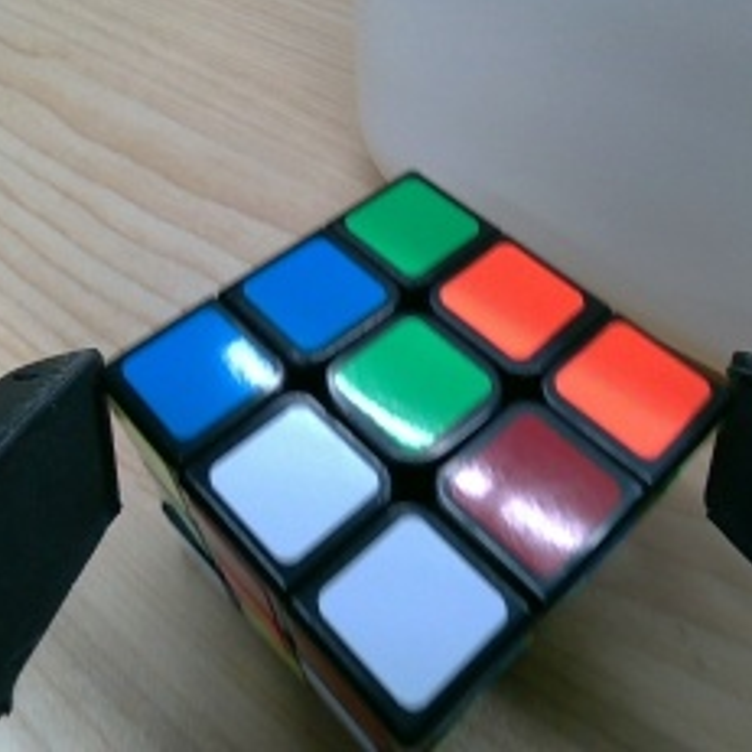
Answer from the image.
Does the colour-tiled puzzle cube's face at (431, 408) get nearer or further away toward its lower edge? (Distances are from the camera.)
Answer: nearer
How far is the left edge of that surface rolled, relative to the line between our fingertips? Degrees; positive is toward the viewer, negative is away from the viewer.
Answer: -1
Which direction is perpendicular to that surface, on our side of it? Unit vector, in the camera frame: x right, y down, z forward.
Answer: x=0.01, y=-0.52, z=-0.86
